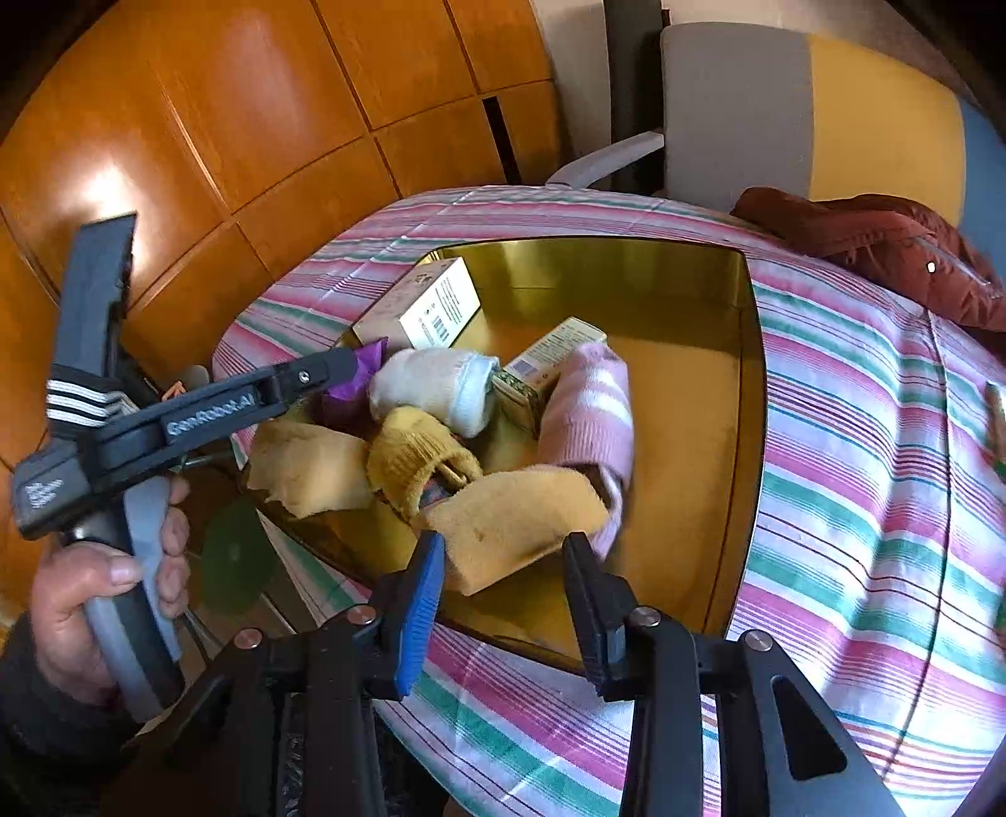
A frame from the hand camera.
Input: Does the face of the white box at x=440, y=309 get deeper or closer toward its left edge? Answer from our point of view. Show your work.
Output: Normal (right, down, forward): [0.88, 0.06, -0.47]
Result: Closer
